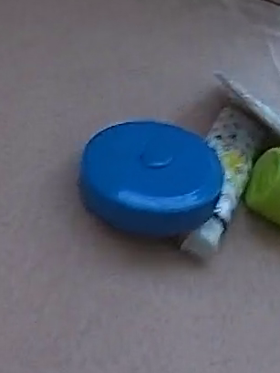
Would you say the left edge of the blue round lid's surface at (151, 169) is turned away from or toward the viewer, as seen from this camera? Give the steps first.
Normal (right, down, forward): [0.13, -0.71, -0.69]
Result: toward the viewer
